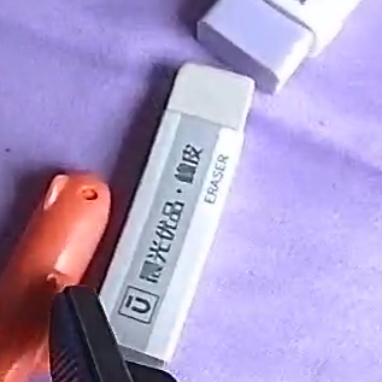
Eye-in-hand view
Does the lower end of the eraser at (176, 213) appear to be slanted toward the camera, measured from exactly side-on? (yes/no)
yes
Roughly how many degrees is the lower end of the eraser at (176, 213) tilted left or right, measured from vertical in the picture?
18° left
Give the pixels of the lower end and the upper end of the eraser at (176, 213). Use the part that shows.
(125, 356) and (221, 68)
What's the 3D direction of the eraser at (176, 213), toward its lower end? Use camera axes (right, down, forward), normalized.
(-0.30, 0.92, -0.24)
